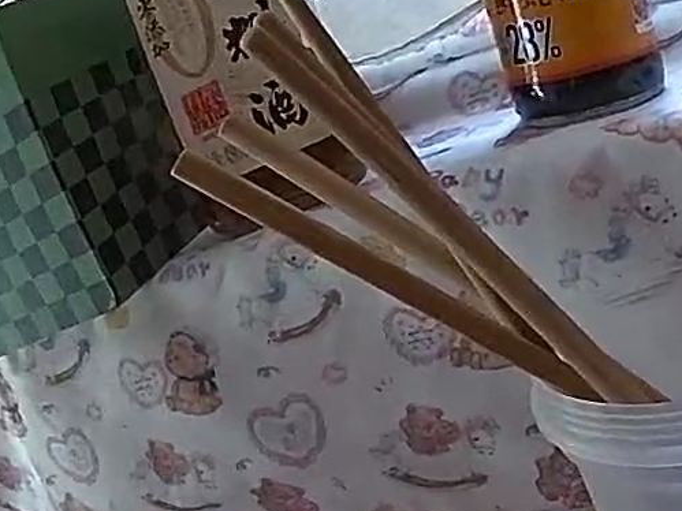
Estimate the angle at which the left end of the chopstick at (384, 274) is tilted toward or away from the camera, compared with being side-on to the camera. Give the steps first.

Ends: left (177, 159); right (591, 392)
Axis, right to left (right, down, forward): [-0.87, -0.49, -0.10]
Result: toward by 10°

